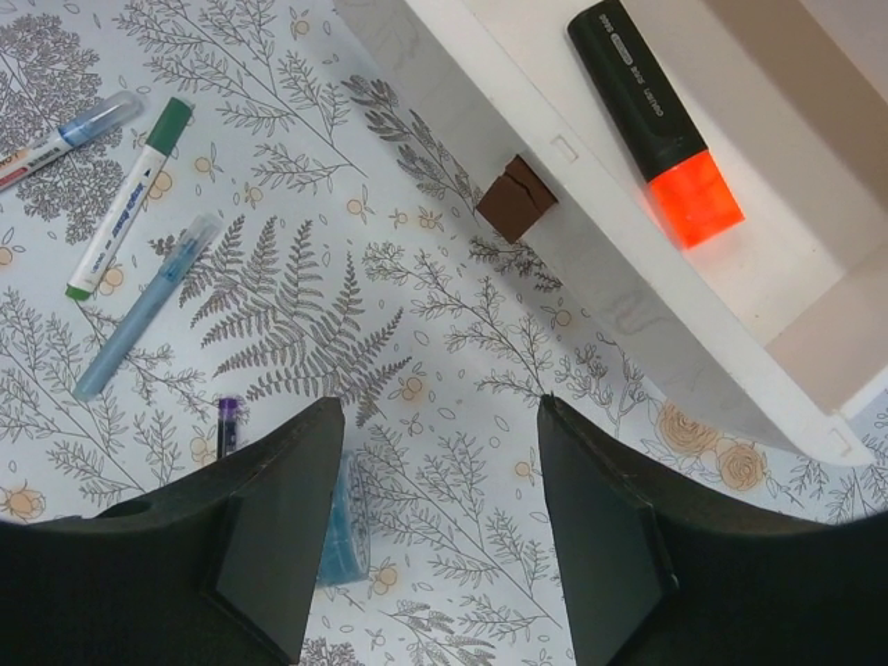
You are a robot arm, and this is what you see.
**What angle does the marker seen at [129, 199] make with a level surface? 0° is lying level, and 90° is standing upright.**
1°.

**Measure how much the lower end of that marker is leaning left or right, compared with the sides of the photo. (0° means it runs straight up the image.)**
29° left.

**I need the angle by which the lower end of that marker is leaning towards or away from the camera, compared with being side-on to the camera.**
1° towards.

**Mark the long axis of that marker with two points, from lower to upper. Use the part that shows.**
[75, 299] and [183, 101]

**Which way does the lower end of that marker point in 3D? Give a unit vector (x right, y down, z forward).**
(-0.45, 0.89, -0.06)

